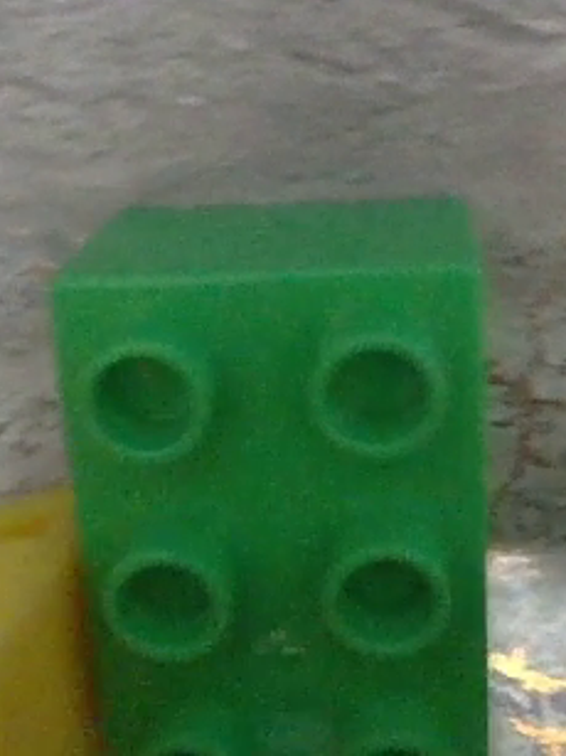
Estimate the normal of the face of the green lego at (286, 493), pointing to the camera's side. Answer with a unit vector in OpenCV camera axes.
(-0.06, 0.40, -0.92)
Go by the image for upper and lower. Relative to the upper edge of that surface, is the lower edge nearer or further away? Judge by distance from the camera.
further away
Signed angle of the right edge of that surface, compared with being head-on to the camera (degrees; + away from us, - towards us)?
-3
